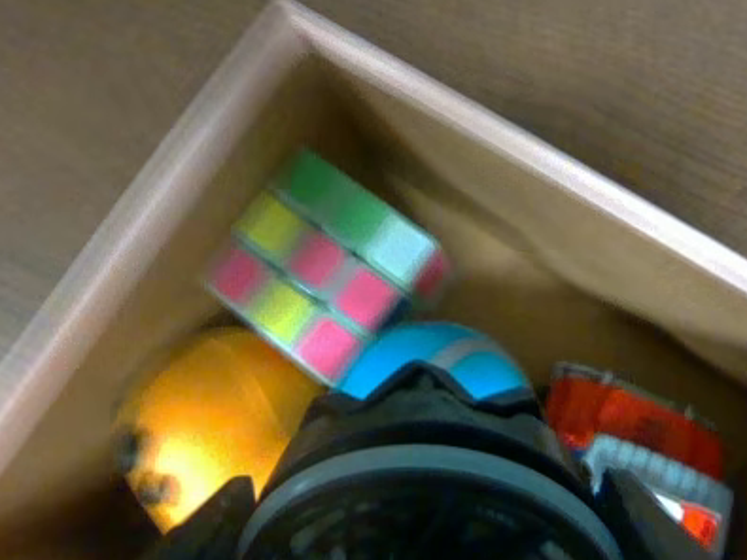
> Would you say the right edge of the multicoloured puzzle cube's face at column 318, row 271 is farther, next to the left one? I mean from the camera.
No.
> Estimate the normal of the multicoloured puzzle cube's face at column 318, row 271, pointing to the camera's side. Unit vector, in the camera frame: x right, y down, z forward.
[-0.17, -0.19, -0.97]
